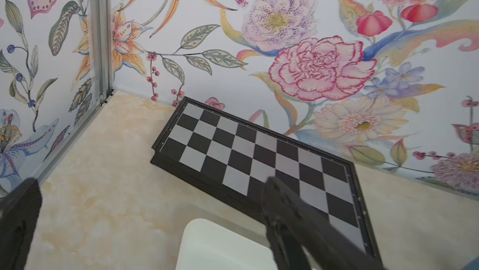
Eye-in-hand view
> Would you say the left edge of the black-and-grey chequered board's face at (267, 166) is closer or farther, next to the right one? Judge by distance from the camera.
Closer.
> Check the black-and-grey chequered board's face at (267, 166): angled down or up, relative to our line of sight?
Up.
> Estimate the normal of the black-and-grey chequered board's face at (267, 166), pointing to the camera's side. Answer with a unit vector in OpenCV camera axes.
(0.28, -0.70, -0.65)
